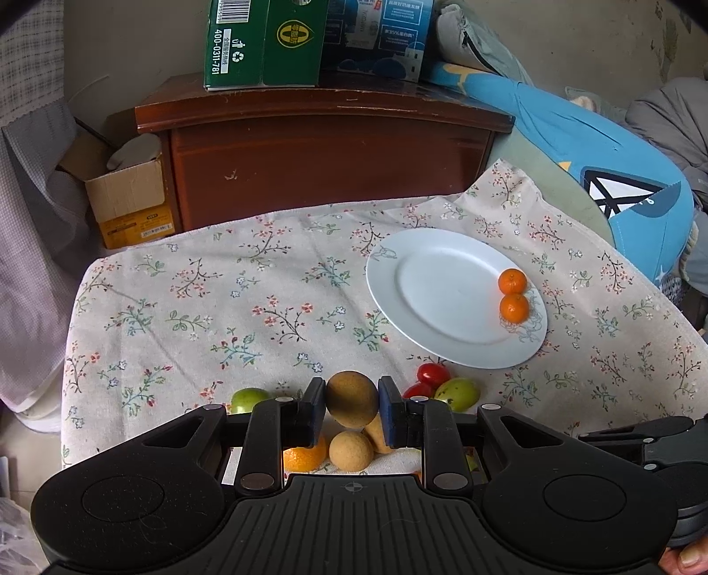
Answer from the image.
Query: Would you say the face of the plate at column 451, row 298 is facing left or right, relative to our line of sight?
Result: right
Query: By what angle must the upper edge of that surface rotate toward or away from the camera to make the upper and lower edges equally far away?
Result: turn it toward the camera by 48 deg
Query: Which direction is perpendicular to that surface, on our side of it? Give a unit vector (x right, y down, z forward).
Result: (0.15, -0.72, -0.68)
